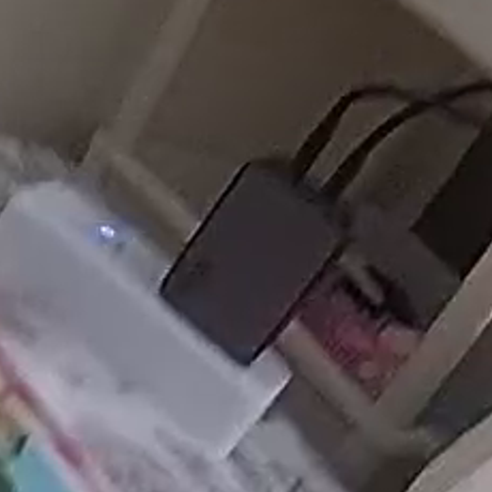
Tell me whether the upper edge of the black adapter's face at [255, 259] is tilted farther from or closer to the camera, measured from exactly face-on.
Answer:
closer to the camera
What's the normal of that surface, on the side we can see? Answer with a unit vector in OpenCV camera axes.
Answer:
(-0.26, 0.23, -0.94)
